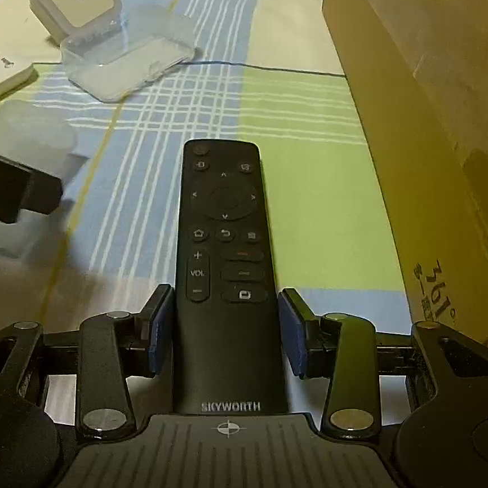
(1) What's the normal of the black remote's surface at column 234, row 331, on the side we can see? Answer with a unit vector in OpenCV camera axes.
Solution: (0.08, -0.61, -0.79)
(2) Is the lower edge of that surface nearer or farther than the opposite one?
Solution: Nearer.
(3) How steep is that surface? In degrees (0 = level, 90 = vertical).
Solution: 4 degrees.
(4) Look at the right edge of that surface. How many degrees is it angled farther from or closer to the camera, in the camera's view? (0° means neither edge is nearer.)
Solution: Farther from the camera by 4 degrees.
